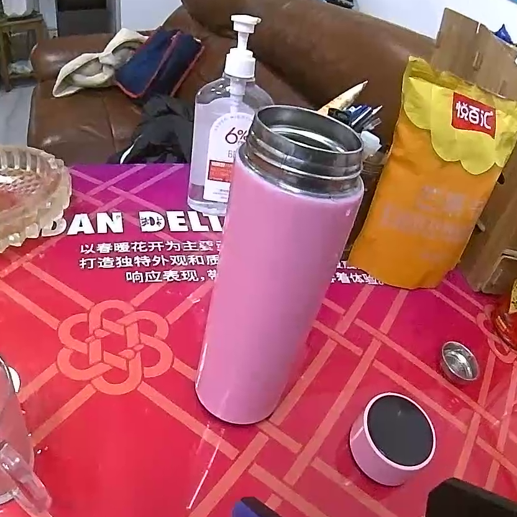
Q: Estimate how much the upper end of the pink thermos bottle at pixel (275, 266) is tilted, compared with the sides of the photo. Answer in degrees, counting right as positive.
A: 15
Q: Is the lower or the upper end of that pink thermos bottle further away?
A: the lower end
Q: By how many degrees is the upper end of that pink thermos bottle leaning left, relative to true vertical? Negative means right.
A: 1
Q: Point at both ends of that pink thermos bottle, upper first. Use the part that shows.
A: (312, 110) and (227, 421)
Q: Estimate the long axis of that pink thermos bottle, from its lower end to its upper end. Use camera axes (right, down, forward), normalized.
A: x=0.20, y=-0.78, z=-0.59
